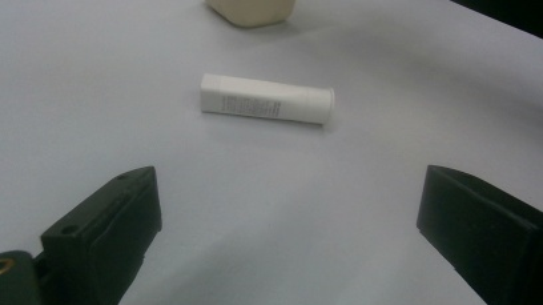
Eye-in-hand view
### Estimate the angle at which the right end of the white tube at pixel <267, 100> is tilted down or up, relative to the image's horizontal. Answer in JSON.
{"direction": "down", "degrees": 6}

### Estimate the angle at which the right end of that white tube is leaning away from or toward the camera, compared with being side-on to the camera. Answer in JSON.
{"direction": "away", "degrees": 5}

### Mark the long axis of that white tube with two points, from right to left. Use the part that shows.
<333, 106> and <200, 94>

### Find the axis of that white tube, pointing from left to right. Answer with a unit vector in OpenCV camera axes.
[0.99, 0.08, 0.11]

